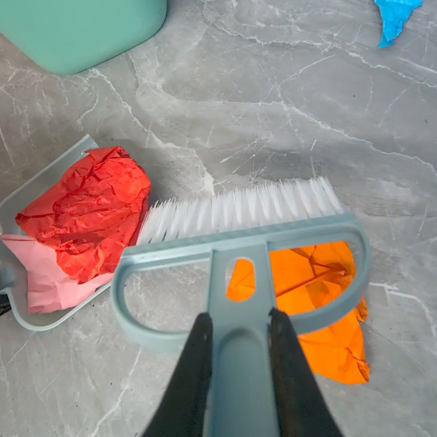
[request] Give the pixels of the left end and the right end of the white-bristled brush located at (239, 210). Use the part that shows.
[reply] (135, 228) and (340, 193)
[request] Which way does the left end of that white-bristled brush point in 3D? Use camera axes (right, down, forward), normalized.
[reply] [-0.99, 0.15, 0.07]
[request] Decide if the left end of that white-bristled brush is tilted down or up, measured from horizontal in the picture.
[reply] down
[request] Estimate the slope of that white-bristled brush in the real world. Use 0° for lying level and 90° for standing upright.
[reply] 8 degrees
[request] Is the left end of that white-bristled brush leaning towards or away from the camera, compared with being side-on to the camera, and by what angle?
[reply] 0 degrees
